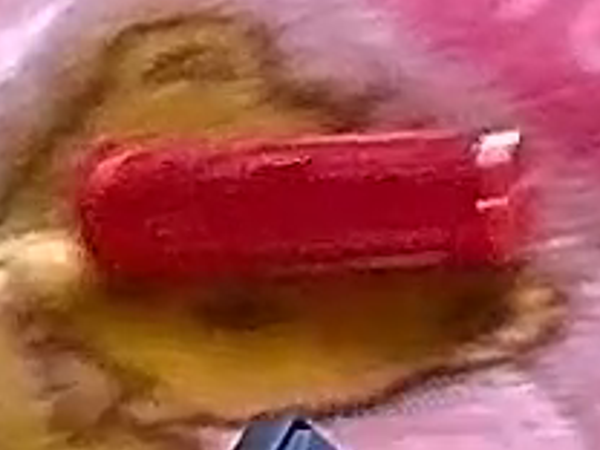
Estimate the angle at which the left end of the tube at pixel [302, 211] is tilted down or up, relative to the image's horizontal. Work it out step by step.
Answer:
Ends: left [70, 211]; right [535, 208]
Result: 0°
